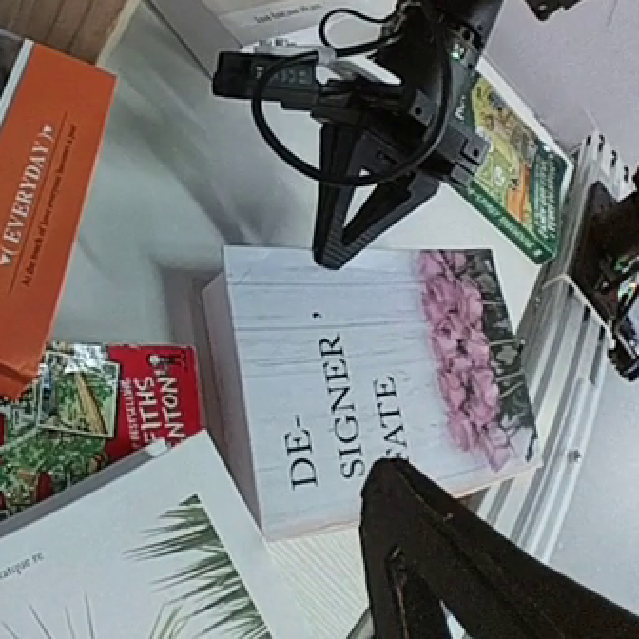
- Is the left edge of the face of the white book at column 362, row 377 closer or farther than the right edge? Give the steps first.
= Normal (right, down, forward): [0.58, -0.32, -0.75]
Result: Closer
